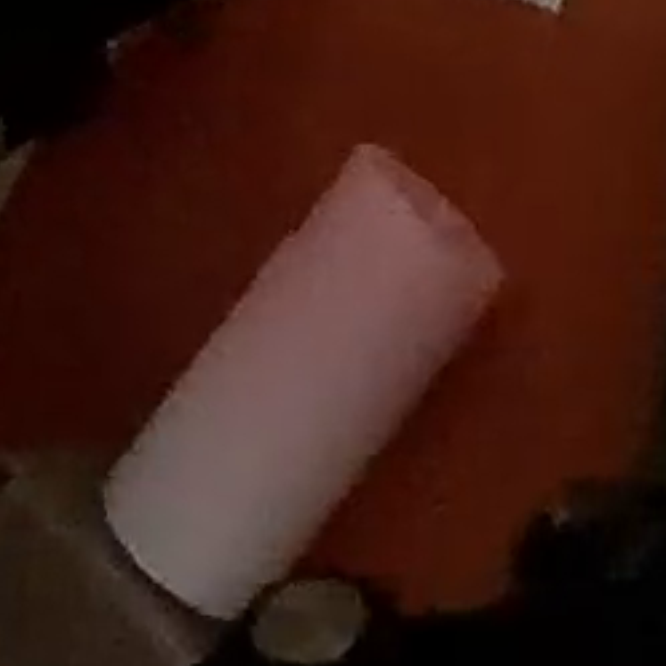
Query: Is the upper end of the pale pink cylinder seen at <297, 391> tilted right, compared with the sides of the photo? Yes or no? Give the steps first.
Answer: Ends: upper <448, 200>; lower <155, 585>
Result: yes
